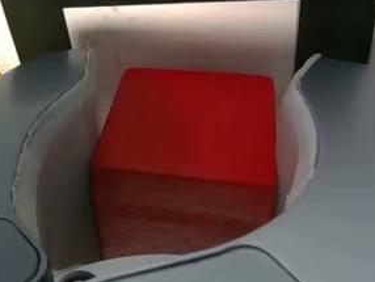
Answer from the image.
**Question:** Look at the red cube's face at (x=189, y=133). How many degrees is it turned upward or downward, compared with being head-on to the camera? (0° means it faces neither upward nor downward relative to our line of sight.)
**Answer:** 45° up

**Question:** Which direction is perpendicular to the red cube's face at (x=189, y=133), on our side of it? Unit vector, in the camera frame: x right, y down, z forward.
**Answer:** (0.01, -0.70, -0.72)

